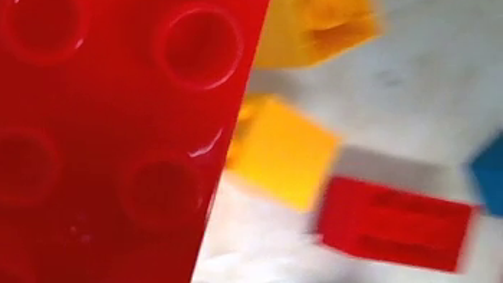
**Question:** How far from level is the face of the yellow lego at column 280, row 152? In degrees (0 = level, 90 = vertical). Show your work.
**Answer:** Normal (right, down, forward): (0.59, 0.12, -0.80)
Up: (0.59, 0.12, -0.80)
Result: 0 degrees.

